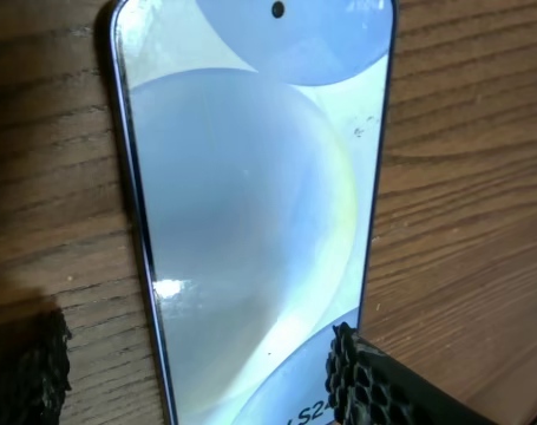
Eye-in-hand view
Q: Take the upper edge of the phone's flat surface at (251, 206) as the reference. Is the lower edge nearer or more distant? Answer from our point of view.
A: more distant
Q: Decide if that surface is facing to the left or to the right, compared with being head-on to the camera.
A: to the right
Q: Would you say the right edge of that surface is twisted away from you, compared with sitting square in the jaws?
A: yes
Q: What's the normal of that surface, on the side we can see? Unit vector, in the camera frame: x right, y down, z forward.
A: [0.54, 0.34, -0.77]
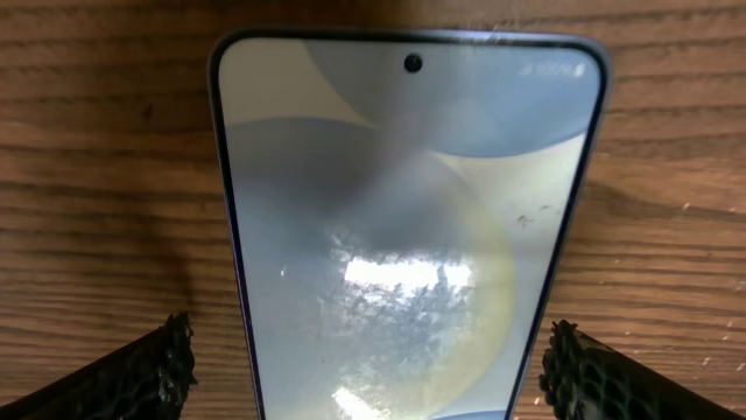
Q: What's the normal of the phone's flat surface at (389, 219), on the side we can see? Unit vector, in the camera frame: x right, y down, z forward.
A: [0.01, 0.43, -0.90]
